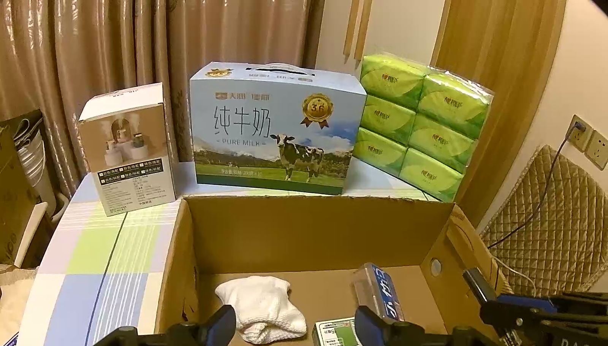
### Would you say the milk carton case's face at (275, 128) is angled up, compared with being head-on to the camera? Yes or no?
No.

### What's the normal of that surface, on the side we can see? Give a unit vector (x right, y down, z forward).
[0.02, 0.52, -0.85]

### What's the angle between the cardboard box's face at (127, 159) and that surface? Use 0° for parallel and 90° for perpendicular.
24 degrees.

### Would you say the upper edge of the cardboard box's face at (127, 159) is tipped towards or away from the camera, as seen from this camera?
Towards.

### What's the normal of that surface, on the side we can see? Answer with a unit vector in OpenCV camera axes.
[0.41, 0.53, -0.74]

